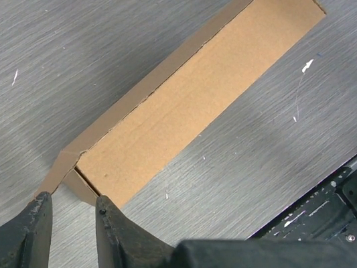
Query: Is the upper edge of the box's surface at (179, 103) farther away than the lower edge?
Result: Yes.
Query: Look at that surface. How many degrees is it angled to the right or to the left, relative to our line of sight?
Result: To the right by 28 degrees.
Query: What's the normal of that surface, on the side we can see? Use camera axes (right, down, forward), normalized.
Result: x=0.46, y=-0.13, z=-0.88
